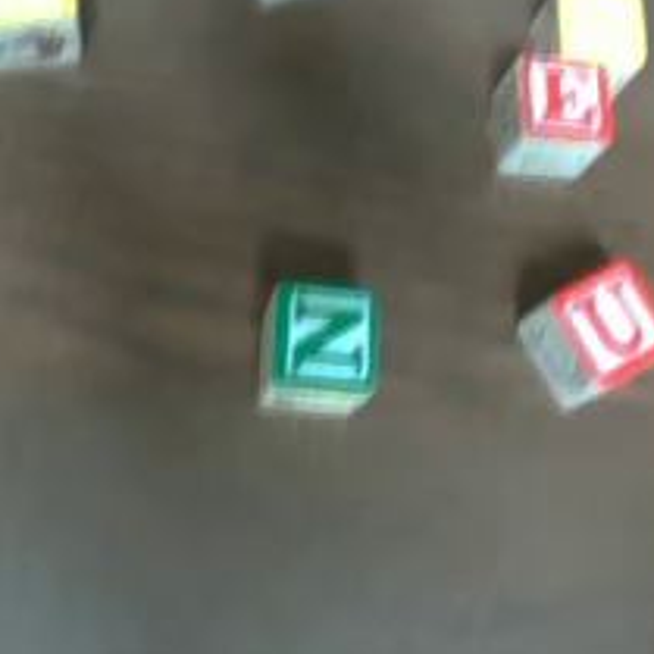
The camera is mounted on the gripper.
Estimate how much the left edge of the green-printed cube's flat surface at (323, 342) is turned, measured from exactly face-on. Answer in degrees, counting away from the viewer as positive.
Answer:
-9
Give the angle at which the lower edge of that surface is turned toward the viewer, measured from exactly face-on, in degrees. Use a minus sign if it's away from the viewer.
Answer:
13
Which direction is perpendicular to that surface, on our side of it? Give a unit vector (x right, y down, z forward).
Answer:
x=0.15, y=-0.24, z=-0.96
